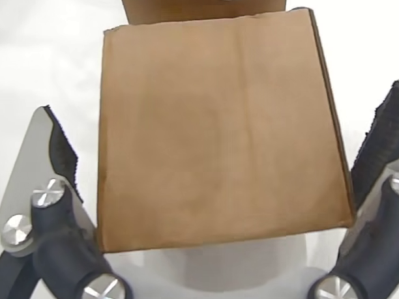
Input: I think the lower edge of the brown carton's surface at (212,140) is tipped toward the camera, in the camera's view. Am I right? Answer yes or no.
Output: yes
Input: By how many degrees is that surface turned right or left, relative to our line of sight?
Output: 3° left
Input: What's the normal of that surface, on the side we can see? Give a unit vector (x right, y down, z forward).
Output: [-0.08, -0.29, -0.96]
